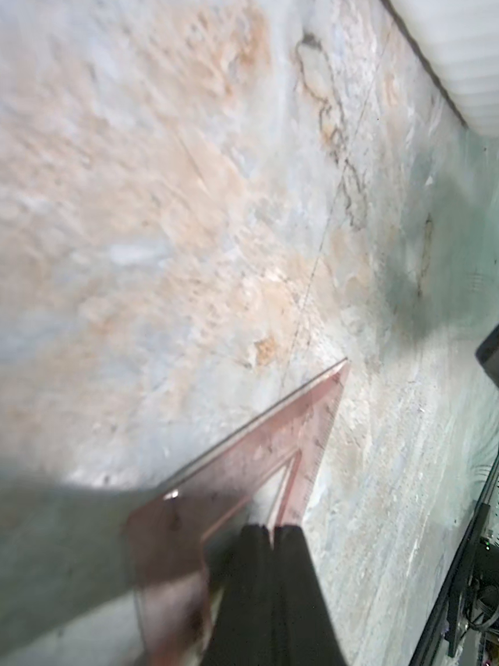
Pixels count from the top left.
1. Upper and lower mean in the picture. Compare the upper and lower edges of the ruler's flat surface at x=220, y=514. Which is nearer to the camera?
Upper
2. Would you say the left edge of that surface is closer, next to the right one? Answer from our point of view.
Yes
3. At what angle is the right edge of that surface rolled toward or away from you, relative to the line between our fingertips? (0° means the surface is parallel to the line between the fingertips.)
Away by 54°
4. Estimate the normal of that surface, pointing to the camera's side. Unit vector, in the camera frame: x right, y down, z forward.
(0.77, 0.11, -0.62)
